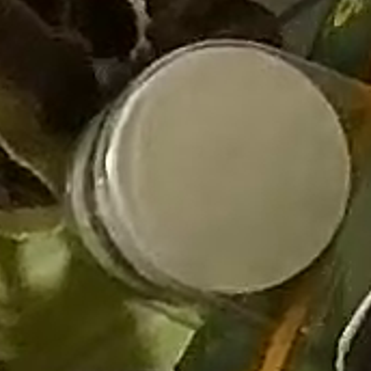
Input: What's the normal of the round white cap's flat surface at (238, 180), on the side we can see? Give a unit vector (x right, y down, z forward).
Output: [0.16, -0.05, -0.99]
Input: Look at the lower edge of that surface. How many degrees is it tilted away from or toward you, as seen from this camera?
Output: 3 deg toward
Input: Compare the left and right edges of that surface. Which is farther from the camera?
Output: right
